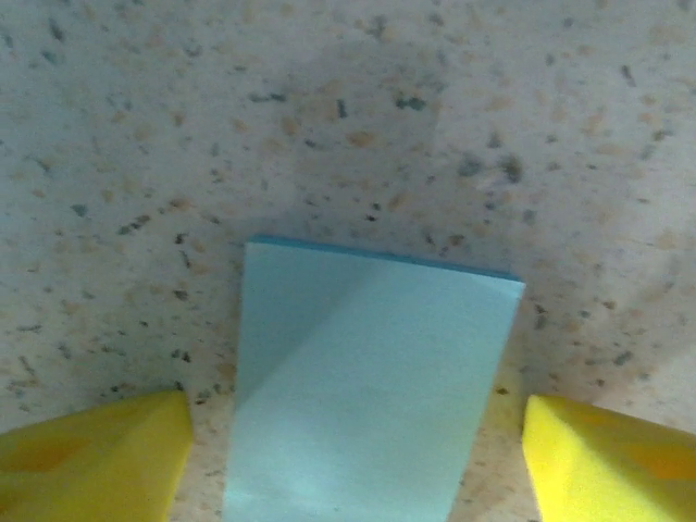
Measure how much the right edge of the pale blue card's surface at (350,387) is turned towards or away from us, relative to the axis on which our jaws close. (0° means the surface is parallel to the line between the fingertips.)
1° away.
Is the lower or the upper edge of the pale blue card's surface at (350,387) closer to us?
Upper.
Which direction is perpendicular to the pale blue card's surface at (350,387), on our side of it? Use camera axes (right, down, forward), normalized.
x=-0.01, y=0.33, z=-0.94
